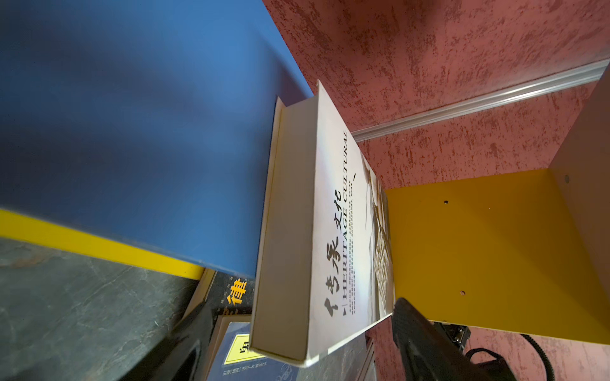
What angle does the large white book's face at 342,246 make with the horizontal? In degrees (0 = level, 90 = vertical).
0 degrees
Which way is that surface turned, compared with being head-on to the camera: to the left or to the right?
To the right
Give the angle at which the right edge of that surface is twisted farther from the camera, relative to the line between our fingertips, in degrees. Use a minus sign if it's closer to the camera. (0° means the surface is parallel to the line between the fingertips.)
58
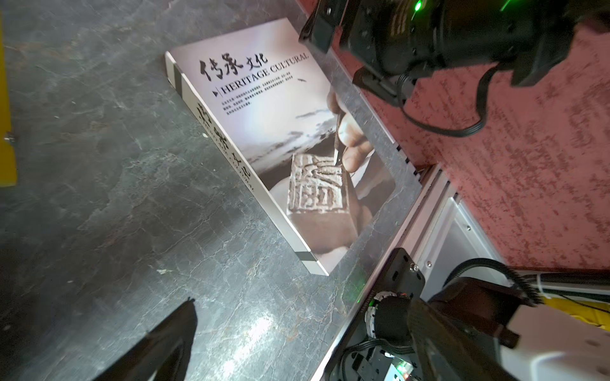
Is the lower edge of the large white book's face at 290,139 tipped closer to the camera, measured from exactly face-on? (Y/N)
Y
